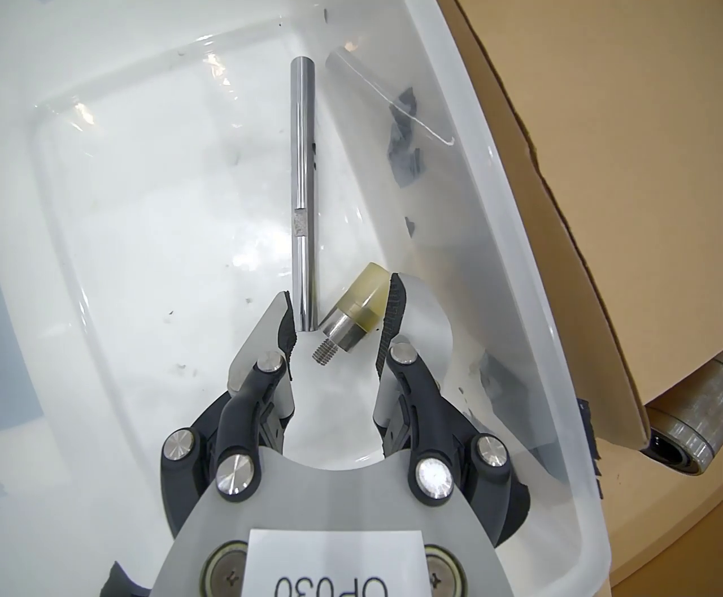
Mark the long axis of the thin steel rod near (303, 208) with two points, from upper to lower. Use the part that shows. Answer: (302, 56) and (304, 331)
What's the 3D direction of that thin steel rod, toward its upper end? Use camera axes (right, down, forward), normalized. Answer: [-0.01, -1.00, -0.01]
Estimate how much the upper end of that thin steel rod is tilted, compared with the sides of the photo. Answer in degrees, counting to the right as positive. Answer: 0
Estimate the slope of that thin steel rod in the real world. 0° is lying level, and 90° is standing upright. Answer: 2°
